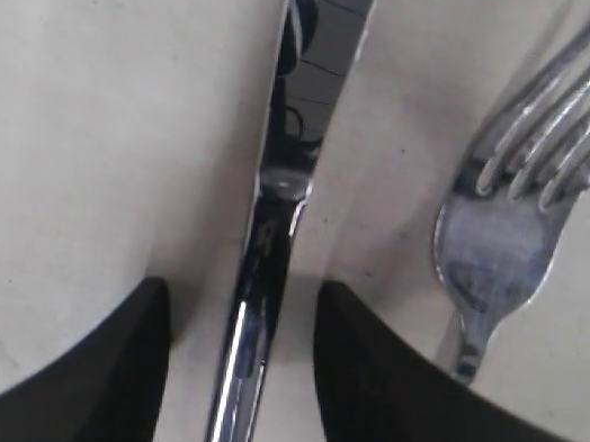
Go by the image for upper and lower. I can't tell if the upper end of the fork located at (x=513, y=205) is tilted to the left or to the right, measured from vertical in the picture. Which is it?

right

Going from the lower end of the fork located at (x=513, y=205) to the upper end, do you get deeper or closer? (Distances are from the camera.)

closer

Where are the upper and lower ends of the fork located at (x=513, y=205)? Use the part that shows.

(x=583, y=21) and (x=449, y=376)

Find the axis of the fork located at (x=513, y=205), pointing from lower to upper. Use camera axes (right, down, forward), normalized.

[0.25, -0.92, -0.30]

